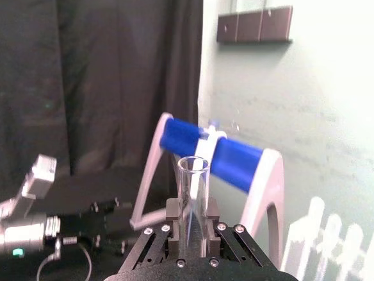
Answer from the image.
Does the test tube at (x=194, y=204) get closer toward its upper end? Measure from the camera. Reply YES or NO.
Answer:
YES
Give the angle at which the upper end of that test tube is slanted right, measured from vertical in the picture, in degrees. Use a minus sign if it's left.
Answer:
3
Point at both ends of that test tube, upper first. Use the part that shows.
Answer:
(x=197, y=156) and (x=192, y=258)
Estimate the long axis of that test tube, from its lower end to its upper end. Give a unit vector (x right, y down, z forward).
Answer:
[0.04, -0.96, -0.28]
